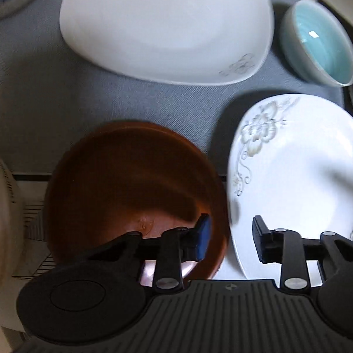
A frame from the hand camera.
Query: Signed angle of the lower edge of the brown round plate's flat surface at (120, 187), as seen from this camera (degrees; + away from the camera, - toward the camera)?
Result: 4
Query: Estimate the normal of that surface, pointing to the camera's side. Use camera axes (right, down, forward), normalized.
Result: (0.24, 0.02, -0.97)
